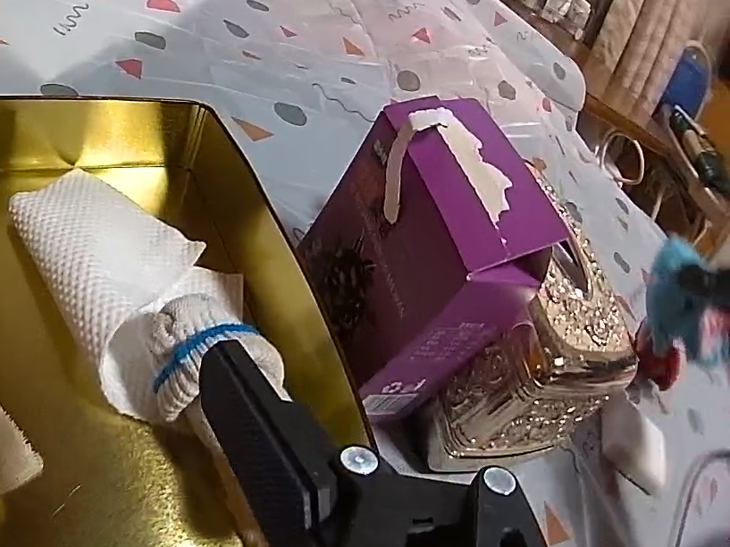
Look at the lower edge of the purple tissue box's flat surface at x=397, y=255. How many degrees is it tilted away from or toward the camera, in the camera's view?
10 degrees toward.
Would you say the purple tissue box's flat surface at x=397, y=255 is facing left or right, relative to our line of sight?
Left.
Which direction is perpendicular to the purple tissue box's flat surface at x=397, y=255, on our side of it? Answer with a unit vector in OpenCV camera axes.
x=-0.78, y=-0.11, z=-0.62
